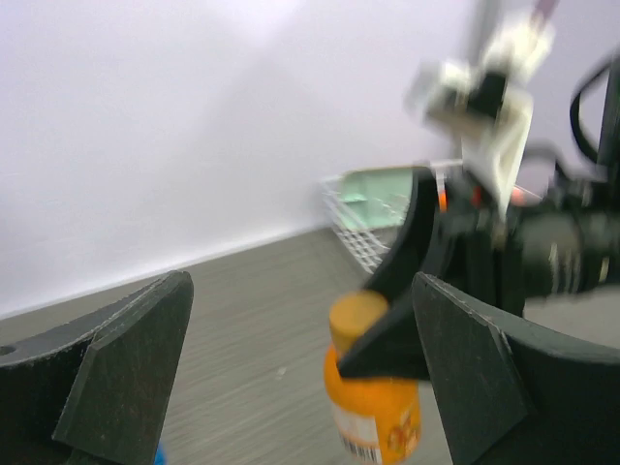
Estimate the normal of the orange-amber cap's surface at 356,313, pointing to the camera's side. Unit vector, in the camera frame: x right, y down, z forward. [-0.14, -0.88, -0.46]
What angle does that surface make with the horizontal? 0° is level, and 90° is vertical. 9°
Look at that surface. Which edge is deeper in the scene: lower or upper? The upper edge
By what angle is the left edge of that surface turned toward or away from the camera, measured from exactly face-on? Away from the camera by 6°
